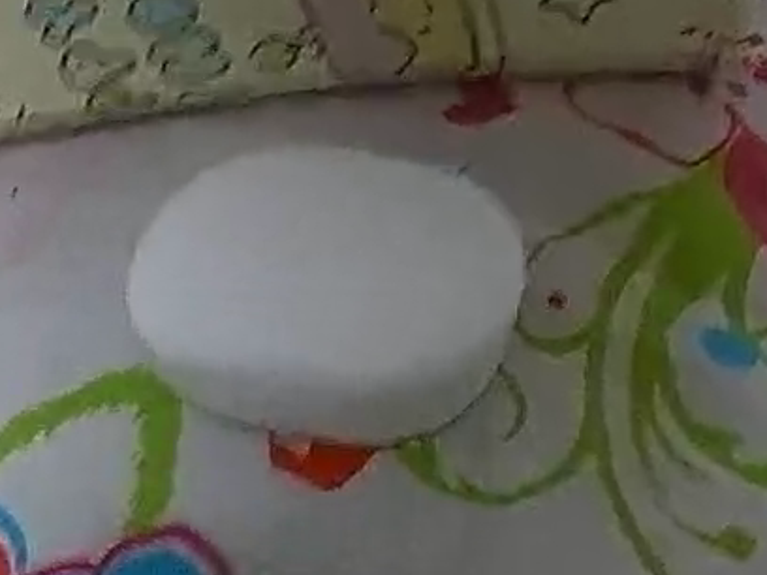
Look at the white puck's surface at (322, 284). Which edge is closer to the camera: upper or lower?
Lower
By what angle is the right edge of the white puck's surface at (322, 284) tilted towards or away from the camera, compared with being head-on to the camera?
Towards by 5°
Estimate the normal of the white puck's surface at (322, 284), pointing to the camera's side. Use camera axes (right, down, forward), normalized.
[-0.02, -0.67, -0.74]
